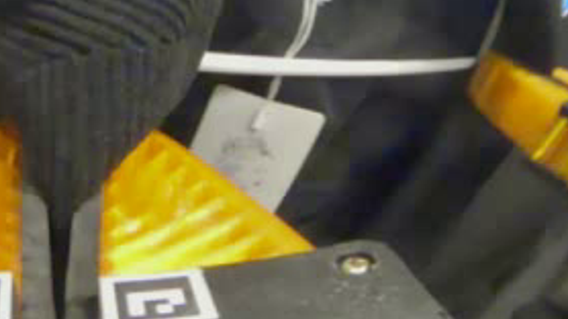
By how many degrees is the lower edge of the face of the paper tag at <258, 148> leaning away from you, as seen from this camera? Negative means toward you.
29
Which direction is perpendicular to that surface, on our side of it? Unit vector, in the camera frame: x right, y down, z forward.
(0.02, 0.50, -0.87)
